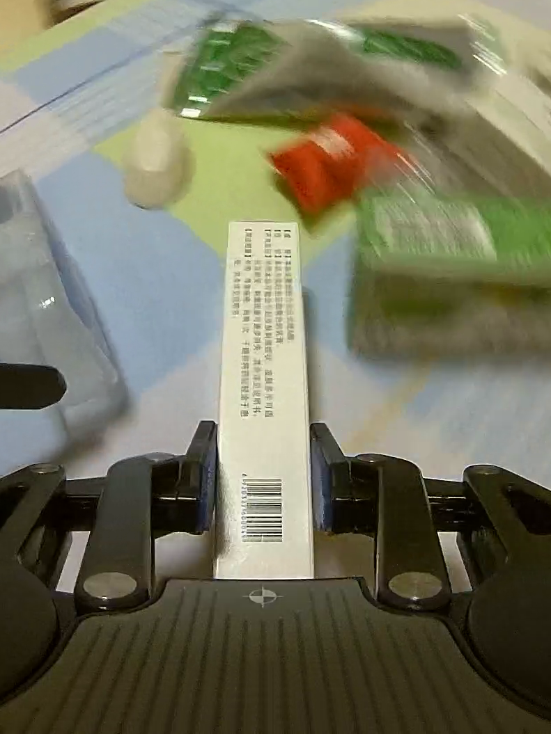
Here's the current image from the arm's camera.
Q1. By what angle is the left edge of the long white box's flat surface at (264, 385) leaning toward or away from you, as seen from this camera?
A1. 1 degree away

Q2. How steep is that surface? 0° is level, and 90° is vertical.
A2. 5 degrees

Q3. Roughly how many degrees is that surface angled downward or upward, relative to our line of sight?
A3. 29 degrees up

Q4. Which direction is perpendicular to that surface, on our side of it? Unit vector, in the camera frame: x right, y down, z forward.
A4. (0.00, -0.51, -0.86)

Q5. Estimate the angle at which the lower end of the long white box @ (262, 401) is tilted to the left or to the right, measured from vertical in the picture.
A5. 1 degree right

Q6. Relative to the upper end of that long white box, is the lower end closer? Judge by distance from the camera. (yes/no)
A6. Yes

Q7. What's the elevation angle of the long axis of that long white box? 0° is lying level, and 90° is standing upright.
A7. 5 degrees

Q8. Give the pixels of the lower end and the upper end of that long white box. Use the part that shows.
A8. (265, 579) and (259, 221)

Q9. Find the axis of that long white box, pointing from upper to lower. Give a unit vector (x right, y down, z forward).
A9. (0.03, 0.86, -0.51)

